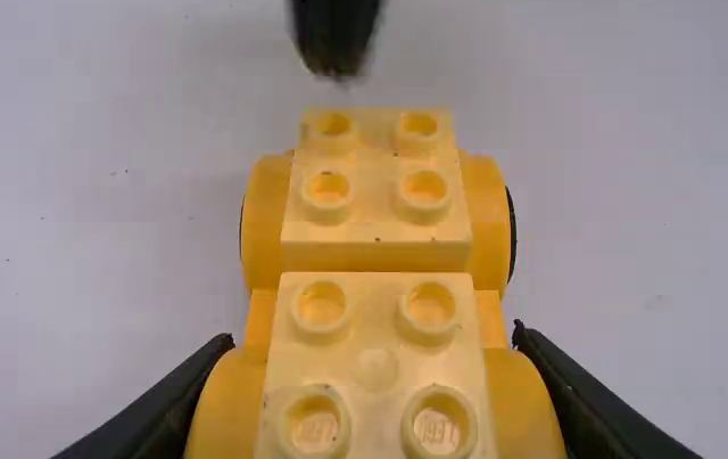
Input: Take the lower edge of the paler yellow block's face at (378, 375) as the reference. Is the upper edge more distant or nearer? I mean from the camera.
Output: More distant
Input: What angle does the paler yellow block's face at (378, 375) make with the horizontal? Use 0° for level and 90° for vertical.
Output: 3 degrees
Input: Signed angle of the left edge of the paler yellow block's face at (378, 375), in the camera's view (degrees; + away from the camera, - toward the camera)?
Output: -3
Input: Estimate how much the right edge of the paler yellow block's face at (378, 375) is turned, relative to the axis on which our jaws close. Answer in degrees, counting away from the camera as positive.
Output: 3
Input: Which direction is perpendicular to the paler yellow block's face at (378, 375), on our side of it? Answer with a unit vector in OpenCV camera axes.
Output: [0.03, -0.54, -0.84]
